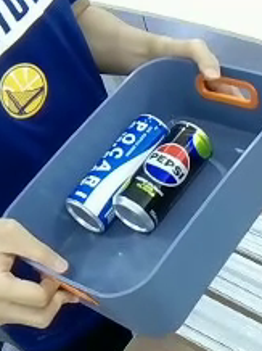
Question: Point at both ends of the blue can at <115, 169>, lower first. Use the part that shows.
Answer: <77, 222> and <155, 117>

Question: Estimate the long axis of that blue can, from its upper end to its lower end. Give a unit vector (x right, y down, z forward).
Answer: (-0.56, 0.77, -0.30)

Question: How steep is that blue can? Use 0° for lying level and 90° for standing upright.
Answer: 6 degrees.

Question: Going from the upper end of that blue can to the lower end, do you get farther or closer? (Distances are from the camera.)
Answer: Closer.

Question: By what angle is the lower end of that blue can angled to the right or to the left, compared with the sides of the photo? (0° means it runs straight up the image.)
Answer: Left by 37 degrees.

